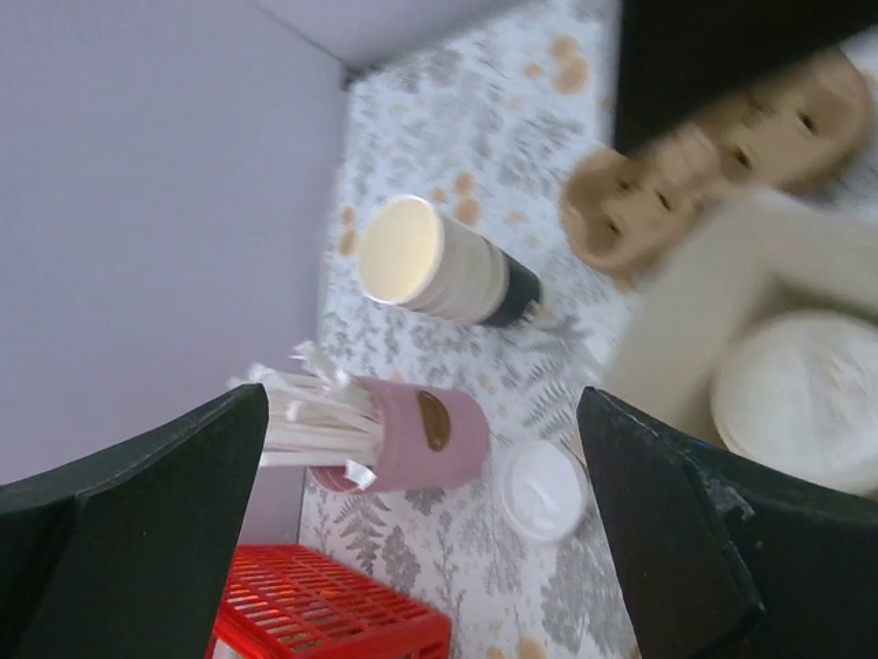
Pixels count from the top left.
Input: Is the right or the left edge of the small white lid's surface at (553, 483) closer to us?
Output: the right edge
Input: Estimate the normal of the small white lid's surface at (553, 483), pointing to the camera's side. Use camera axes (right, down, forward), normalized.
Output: [-0.70, -0.11, -0.71]
